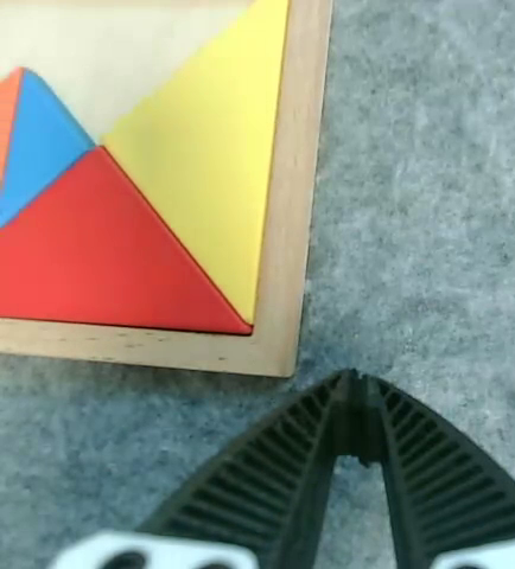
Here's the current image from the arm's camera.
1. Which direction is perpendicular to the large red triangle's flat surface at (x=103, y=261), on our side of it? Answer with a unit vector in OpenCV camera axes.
x=-0.34, y=-0.14, z=-0.93
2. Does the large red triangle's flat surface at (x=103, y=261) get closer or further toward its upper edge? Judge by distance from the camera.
Further
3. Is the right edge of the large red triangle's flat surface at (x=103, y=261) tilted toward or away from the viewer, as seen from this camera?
Toward
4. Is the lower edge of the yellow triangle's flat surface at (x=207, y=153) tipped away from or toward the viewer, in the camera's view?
Toward
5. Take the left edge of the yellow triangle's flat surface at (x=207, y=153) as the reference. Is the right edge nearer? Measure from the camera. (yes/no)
Yes
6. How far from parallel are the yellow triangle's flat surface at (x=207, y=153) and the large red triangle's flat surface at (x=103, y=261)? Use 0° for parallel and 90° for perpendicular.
2 deg
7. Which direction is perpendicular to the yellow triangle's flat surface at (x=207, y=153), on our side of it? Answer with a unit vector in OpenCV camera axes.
x=-0.31, y=-0.15, z=-0.94
